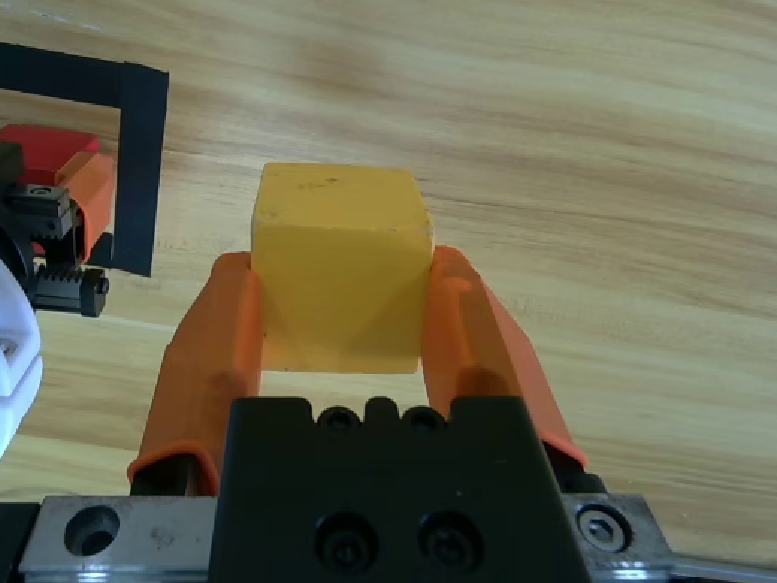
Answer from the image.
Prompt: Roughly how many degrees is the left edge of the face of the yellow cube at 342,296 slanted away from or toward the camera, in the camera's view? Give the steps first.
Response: Normal (right, down, forward): x=0.10, y=0.54, z=-0.84
Result: 2 deg toward

